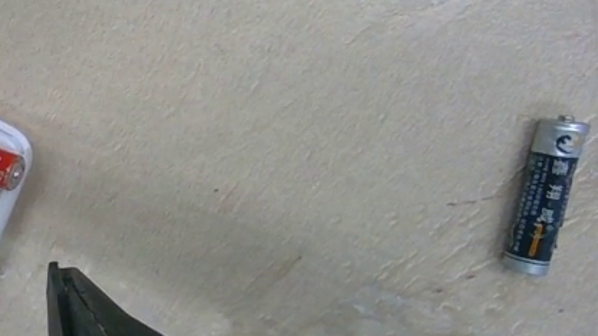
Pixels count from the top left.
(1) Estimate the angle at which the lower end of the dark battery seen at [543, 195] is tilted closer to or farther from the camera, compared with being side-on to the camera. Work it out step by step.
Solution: Ends: lower [520, 272]; upper [567, 116]
Axis, upper to lower (right, down, forward): [-0.18, 0.97, 0.17]
Result: Farther by 8°
